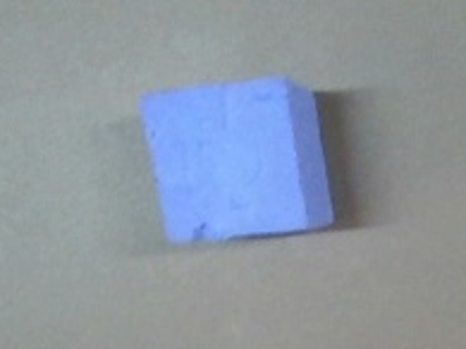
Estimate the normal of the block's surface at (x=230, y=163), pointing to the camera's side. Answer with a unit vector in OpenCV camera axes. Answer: (-0.27, 0.01, -0.96)
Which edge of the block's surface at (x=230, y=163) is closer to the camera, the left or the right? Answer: right
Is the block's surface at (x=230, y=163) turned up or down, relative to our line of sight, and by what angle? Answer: 0 degrees
